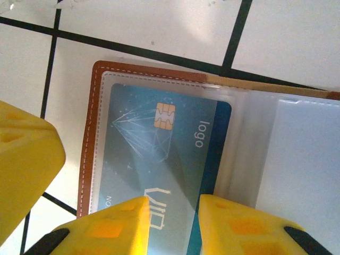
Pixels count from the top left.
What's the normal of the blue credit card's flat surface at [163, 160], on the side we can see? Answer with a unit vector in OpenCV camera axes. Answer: (-0.36, 0.07, -0.93)
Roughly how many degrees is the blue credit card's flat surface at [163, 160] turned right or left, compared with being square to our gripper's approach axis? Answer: 22 deg left
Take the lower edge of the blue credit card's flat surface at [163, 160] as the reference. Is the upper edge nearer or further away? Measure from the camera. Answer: Nearer
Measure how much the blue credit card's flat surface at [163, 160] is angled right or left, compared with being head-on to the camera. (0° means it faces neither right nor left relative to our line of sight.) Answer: 24 deg left
